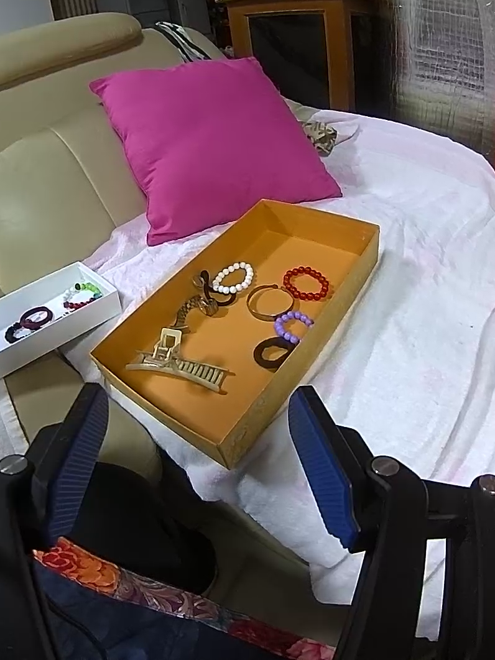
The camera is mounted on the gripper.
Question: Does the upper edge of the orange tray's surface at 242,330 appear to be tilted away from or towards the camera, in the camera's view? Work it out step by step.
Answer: Normal (right, down, forward): [-0.12, -0.65, -0.75]
Result: away from the camera

